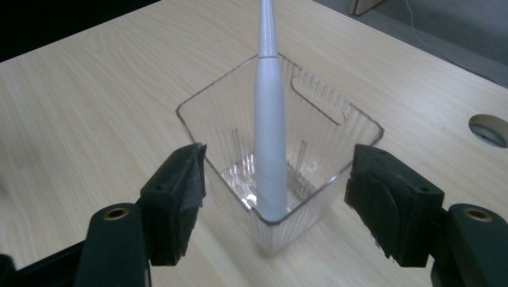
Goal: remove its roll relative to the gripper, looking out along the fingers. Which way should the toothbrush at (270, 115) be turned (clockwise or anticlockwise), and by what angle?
turn it clockwise by 2°
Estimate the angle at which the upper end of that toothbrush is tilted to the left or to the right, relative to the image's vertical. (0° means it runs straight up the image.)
to the left by 1°
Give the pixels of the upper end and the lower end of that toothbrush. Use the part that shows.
(267, 0) and (273, 221)
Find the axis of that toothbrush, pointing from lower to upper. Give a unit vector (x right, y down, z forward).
(-0.03, -1.00, -0.09)
